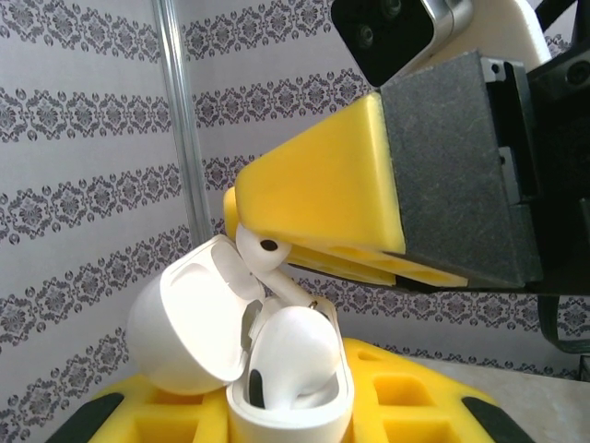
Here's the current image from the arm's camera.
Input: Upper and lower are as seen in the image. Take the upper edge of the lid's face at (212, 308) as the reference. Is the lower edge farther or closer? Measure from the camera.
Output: Closer
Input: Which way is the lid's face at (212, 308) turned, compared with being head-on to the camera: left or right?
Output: Right
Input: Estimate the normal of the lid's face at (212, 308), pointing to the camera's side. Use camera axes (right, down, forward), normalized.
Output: (0.81, -0.57, -0.16)
